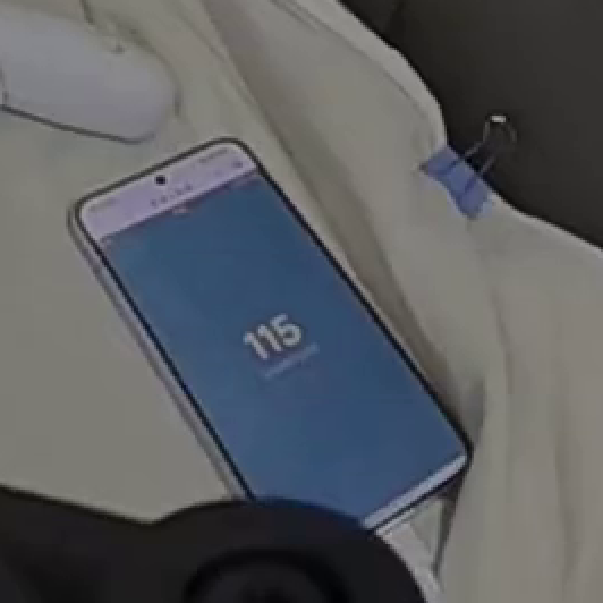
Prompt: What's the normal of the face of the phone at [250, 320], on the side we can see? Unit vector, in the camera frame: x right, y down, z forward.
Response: [0.29, -0.55, -0.78]

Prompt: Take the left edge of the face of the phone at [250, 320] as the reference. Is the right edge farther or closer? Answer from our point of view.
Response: farther

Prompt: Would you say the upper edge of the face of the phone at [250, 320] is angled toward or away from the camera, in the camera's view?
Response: away from the camera

